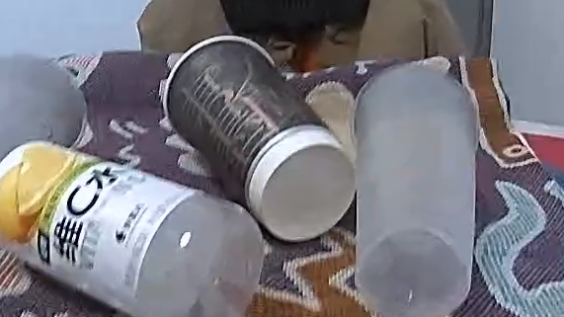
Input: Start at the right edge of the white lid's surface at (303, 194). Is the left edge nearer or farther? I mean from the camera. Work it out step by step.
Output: Normal (right, down, forward): [0.40, 0.46, -0.79]
Result: Nearer
